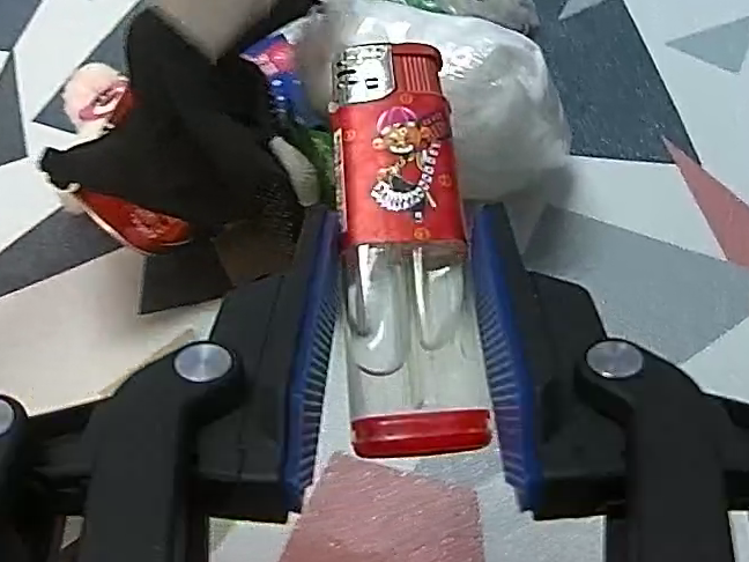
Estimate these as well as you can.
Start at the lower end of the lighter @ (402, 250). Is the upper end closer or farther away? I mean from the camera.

farther away

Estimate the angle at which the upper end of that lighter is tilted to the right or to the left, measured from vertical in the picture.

7 degrees left

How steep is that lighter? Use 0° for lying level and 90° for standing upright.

16 degrees

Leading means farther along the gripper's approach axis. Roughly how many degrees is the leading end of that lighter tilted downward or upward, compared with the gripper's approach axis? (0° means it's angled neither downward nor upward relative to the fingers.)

39 degrees up

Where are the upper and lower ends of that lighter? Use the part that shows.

(379, 43) and (426, 454)

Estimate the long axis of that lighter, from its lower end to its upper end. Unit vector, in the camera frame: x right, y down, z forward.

[-0.09, -0.95, 0.31]

